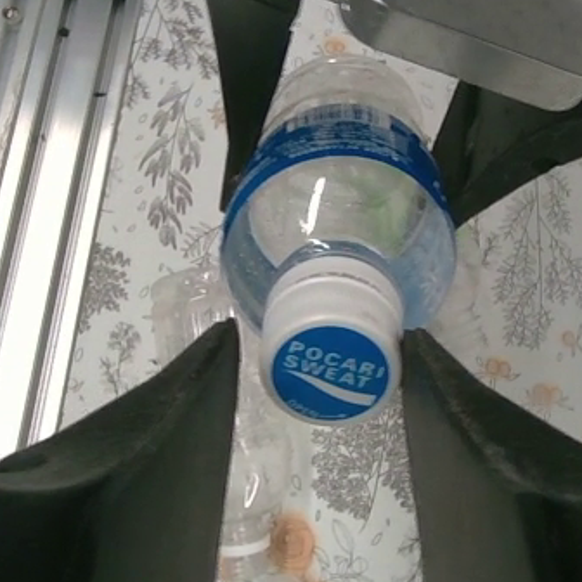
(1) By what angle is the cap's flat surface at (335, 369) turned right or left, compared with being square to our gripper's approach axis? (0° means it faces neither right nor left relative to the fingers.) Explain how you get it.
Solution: Normal (right, down, forward): (-0.08, 0.43, -0.90)
Fingers: (0.04, -0.80, 0.60)
Result: 2° left
